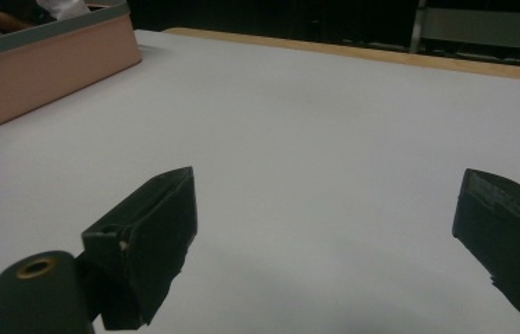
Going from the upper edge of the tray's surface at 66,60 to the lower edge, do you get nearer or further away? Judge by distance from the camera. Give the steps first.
Normal (right, down, forward): x=0.83, y=0.34, z=-0.44
Result: further away
